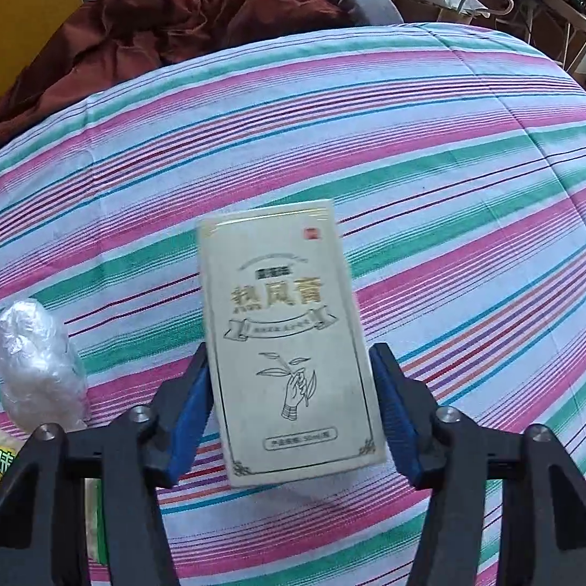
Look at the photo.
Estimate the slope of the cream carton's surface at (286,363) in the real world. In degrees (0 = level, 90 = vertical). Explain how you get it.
Normal (right, down, forward): (0.04, -0.22, -0.97)
Up: (0.03, -0.29, -0.96)
Result: 4 degrees

